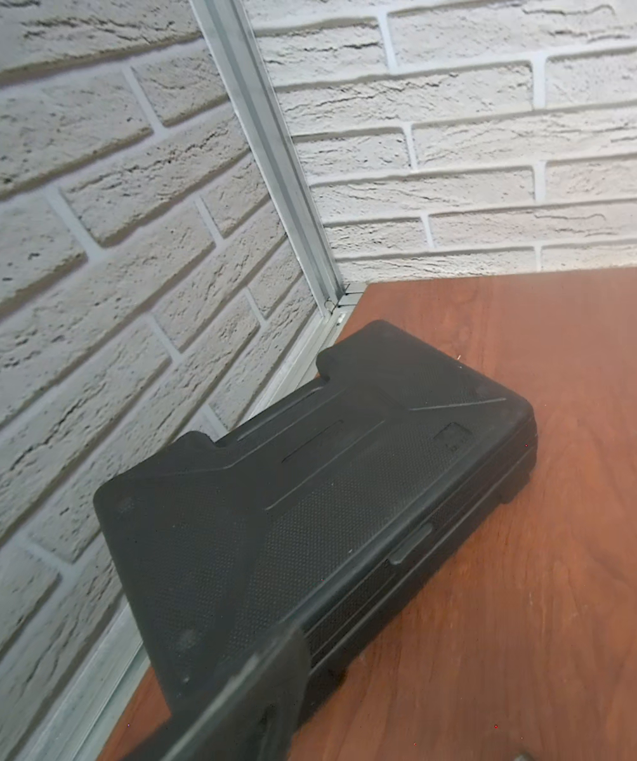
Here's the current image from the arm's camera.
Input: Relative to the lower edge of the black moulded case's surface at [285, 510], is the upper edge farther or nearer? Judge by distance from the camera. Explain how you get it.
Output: Normal (right, down, forward): (-0.43, -0.74, -0.52)
Result: Farther
